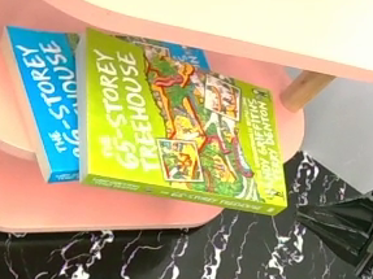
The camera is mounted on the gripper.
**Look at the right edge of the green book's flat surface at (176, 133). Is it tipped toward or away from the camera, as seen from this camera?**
away from the camera

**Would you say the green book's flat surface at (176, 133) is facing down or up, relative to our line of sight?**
up

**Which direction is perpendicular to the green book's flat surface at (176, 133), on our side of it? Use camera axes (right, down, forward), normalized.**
x=0.47, y=-0.47, z=-0.75

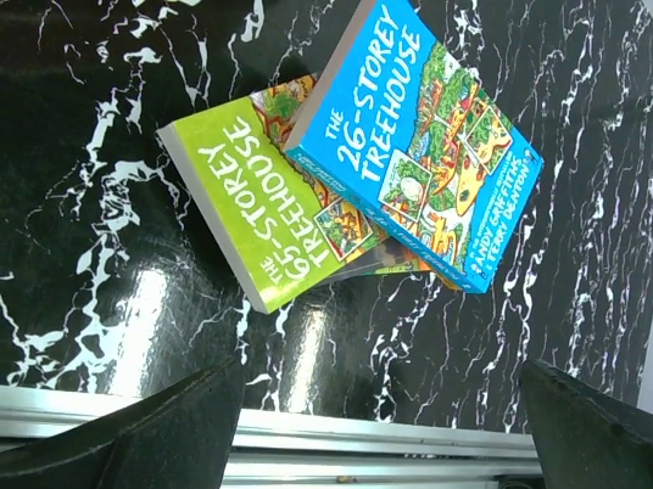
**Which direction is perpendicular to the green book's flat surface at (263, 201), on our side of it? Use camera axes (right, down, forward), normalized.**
x=0.53, y=0.00, z=-0.85

